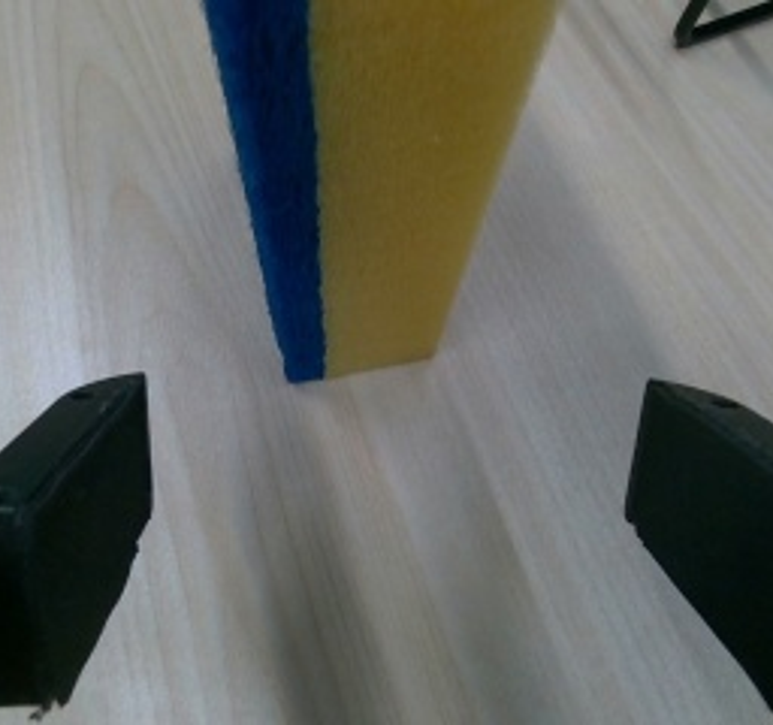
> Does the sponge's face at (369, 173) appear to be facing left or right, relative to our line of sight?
right
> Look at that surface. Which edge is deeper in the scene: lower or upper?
the lower edge
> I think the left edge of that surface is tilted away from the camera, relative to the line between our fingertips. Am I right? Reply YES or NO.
NO
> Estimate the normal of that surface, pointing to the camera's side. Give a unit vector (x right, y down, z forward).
(0.25, 0.91, -0.33)
